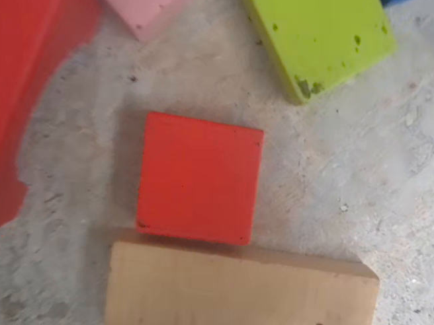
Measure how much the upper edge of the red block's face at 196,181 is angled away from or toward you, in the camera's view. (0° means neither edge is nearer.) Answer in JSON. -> {"direction": "toward", "degrees": 8}
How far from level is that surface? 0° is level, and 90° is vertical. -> 1°
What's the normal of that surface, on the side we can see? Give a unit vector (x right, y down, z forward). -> [0.02, 0.09, -1.00]
